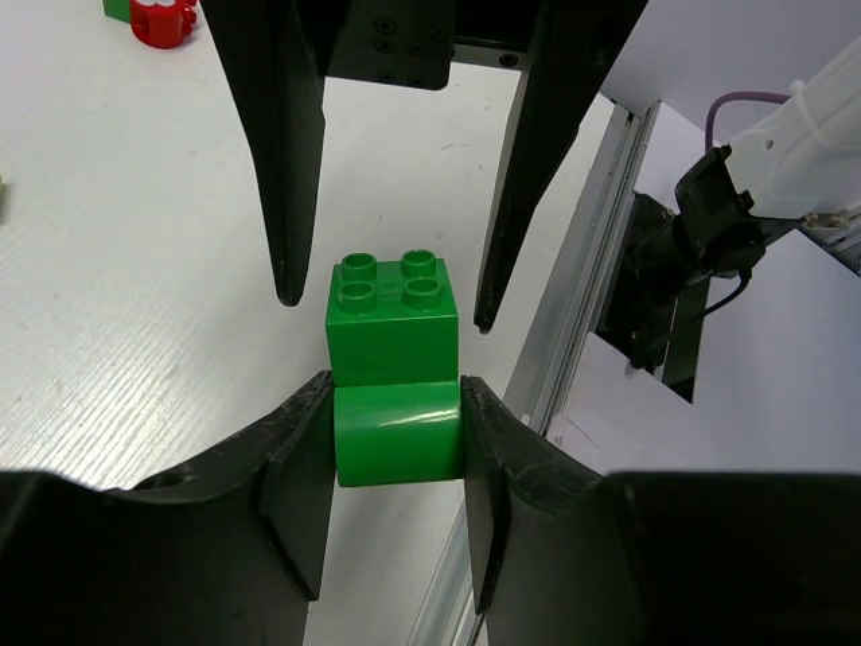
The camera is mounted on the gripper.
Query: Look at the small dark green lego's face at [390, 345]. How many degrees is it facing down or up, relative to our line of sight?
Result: Down by 31°
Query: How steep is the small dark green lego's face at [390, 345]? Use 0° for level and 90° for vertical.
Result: 55°
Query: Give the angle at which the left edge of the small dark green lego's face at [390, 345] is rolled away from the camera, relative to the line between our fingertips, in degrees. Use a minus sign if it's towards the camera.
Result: -5
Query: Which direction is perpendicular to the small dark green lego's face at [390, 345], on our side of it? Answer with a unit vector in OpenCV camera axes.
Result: x=0.09, y=0.47, z=-0.88
